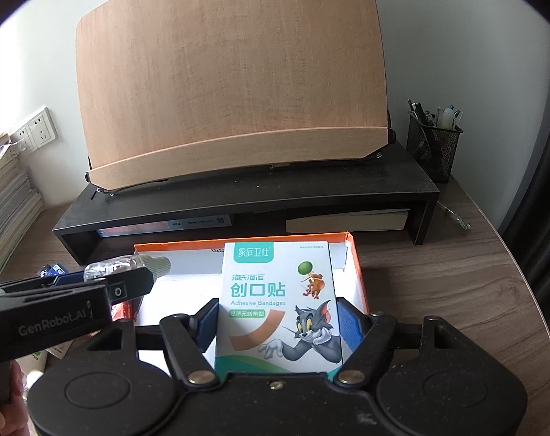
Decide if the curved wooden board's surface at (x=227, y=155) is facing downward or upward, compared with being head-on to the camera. downward
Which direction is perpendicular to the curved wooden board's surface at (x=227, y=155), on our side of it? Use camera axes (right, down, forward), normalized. x=-0.05, y=0.41, z=-0.91
